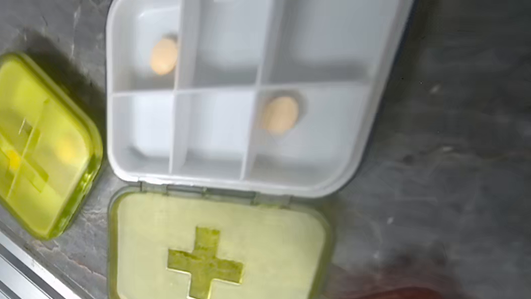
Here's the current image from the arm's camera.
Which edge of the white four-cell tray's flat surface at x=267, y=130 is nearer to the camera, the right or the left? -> Right.
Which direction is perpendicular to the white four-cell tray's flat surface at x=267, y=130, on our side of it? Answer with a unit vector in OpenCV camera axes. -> x=-0.16, y=0.06, z=-0.99
